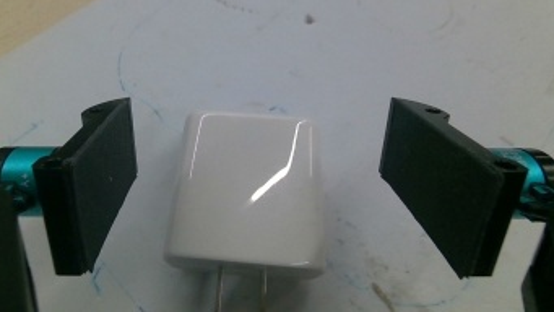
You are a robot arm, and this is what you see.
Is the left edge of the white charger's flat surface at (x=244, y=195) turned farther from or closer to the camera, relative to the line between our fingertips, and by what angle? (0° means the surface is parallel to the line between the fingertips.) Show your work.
Normal (right, down, forward): [0.09, -0.39, -0.92]
Line between the fingertips: [0.99, -0.01, 0.14]
Result: 2° farther
